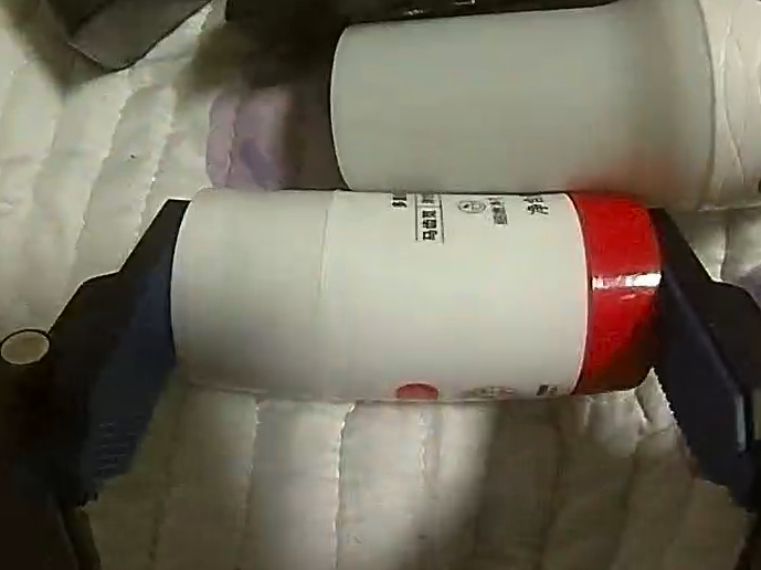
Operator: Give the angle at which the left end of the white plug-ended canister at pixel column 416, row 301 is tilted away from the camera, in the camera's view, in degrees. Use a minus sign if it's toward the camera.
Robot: 3
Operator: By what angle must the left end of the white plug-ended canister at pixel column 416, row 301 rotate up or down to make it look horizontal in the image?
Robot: 0 deg.
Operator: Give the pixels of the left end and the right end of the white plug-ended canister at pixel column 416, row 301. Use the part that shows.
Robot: column 171, row 289 and column 661, row 290
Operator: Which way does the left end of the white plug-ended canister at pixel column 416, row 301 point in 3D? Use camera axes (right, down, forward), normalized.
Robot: (-1.00, -0.01, 0.09)
